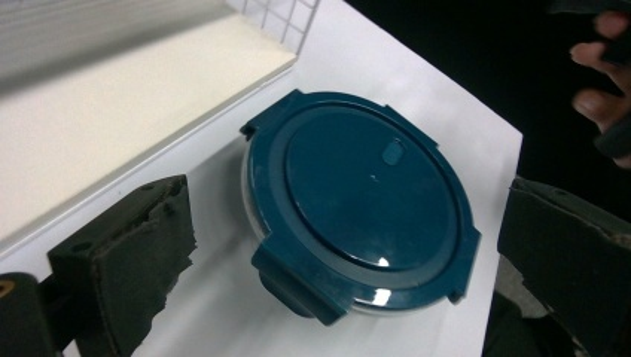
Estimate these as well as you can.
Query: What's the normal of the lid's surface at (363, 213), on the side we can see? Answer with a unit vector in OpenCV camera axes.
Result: (0.36, -0.53, -0.76)
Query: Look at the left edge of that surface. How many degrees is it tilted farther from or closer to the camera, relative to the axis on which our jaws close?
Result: Closer to the camera by 21 degrees
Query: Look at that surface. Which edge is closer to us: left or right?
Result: The left edge
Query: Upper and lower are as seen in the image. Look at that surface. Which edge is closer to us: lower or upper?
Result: The lower edge
